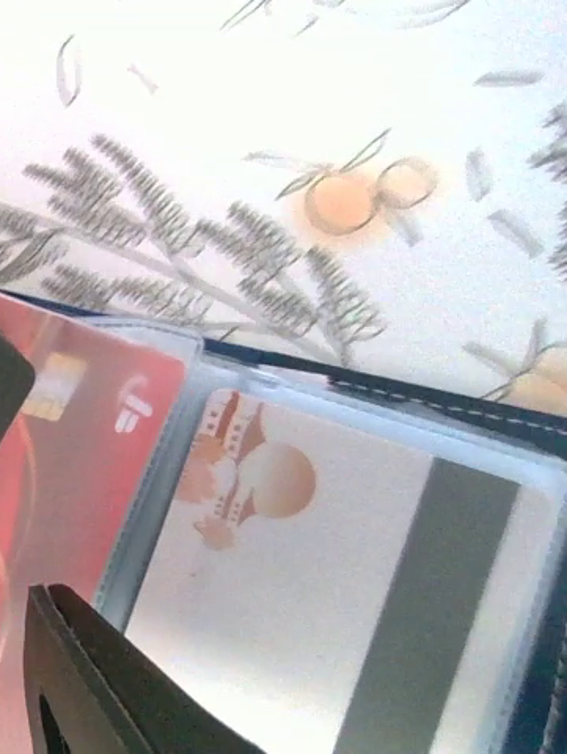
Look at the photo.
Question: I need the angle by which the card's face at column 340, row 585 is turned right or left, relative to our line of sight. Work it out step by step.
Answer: Normal (right, down, forward): x=0.34, y=-0.01, z=-0.94
Result: right by 23°

